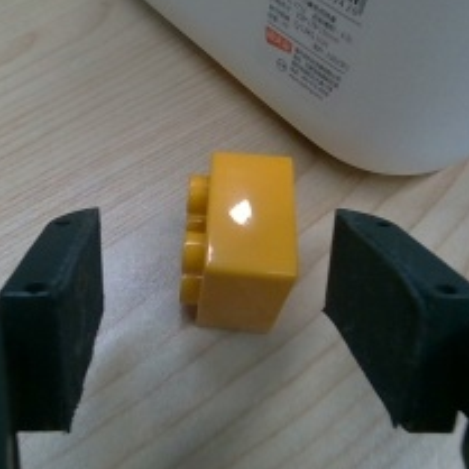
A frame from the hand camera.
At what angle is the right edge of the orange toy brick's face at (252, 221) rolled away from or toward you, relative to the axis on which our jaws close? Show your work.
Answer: Normal (right, down, forward): [0.12, -0.50, -0.86]
Line between the fingertips: [0.99, 0.00, 0.13]
Result: away by 1°
